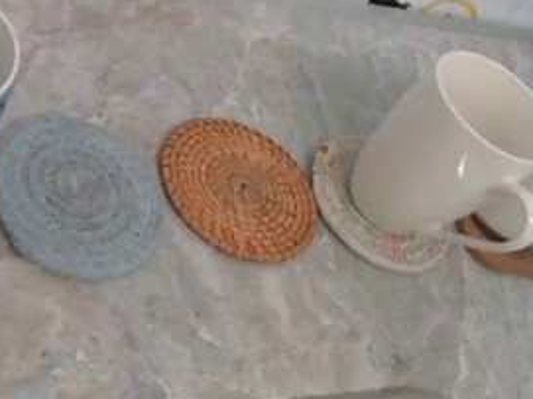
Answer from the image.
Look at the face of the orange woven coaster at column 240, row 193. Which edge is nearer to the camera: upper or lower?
Lower
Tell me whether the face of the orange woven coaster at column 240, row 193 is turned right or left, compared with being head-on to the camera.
Right
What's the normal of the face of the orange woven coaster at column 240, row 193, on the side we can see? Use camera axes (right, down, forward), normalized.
x=0.49, y=-0.57, z=-0.66
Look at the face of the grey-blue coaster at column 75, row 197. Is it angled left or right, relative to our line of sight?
Right
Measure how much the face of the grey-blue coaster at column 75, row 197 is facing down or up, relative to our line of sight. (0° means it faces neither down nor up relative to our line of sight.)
37 deg up
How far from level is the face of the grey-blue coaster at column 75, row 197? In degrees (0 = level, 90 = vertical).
0 deg
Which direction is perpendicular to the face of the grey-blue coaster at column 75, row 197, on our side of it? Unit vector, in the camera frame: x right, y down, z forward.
x=0.50, y=-0.57, z=-0.65
